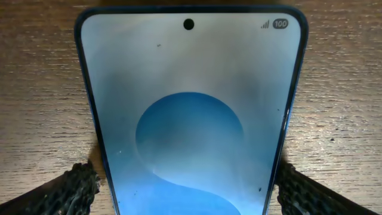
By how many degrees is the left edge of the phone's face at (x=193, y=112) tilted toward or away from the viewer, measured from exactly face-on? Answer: 0 degrees
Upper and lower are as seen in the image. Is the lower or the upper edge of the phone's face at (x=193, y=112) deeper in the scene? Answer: Lower
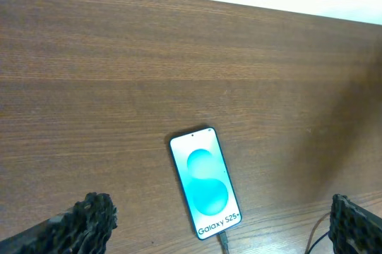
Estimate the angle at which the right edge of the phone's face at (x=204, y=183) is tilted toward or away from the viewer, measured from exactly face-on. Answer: Away by 15 degrees
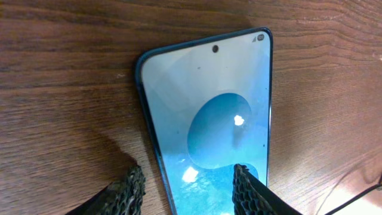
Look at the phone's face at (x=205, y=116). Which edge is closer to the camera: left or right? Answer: Left
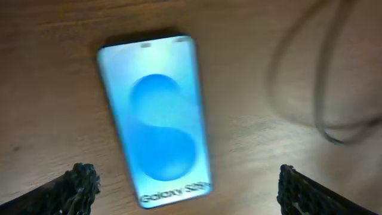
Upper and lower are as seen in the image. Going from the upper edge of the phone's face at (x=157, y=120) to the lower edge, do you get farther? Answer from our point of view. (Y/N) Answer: Y
